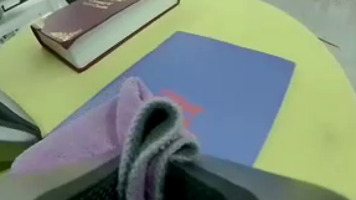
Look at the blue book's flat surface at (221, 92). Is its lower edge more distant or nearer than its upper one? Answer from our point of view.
nearer
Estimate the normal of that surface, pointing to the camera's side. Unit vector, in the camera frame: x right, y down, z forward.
(-0.10, -0.63, -0.77)
